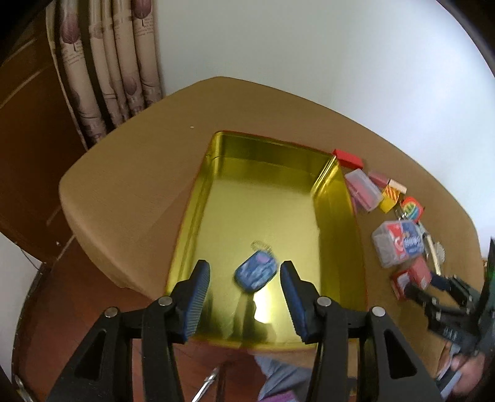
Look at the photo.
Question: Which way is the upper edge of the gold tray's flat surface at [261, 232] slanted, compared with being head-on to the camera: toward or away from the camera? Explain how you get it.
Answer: Normal (right, down, forward): [0.11, -0.57, -0.81]
Result: away from the camera

